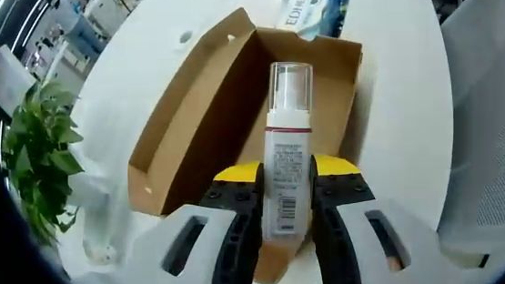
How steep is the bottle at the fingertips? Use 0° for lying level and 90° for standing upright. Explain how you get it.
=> Ends: upper (x=288, y=63); lower (x=286, y=244)
Axis, lower to upper (right, down, forward): [0.03, -1.00, -0.05]
Up: [-0.33, -0.23, -0.92]
Result: 15°
